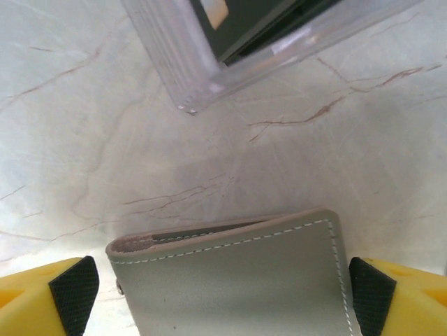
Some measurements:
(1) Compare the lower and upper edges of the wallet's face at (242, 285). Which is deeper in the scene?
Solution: Lower
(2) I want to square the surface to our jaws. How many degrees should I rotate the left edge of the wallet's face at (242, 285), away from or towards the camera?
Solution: Turn it 1 degree towards the camera
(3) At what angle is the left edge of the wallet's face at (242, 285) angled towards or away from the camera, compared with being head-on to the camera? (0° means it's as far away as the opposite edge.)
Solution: 3 degrees towards
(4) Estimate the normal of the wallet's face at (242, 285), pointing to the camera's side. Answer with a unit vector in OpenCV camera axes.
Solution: (-0.01, 0.23, -0.97)
